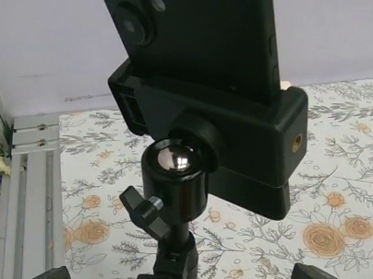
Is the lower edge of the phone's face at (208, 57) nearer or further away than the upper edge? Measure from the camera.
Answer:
further away
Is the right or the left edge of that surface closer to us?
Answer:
the right edge
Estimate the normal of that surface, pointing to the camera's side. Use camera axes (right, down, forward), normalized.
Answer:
x=-0.56, y=0.66, z=-0.49
